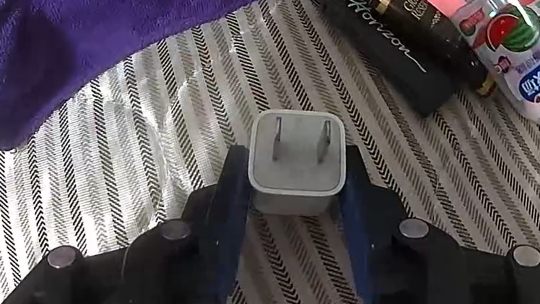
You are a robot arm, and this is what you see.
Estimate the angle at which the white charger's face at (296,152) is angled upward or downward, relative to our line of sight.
Upward by 16°.
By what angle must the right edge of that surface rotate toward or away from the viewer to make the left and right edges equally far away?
Turn it away from the viewer by 3°.
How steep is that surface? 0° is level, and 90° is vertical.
9°.
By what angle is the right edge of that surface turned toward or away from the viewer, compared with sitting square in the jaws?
Toward the viewer by 4°.
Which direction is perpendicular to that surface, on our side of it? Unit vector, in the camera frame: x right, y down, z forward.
[-0.11, -0.27, -0.96]
